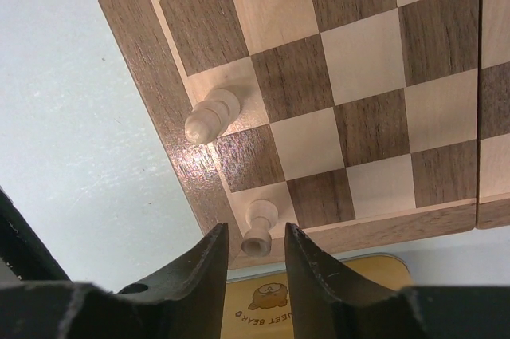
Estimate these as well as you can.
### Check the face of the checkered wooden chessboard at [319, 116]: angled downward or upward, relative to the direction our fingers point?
up

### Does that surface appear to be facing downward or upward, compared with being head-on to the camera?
down

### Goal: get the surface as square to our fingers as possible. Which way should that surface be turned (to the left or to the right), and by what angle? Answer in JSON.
{"turn": "right", "degrees": 7}

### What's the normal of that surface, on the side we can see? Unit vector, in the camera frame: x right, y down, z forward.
(-0.13, 0.41, -0.90)

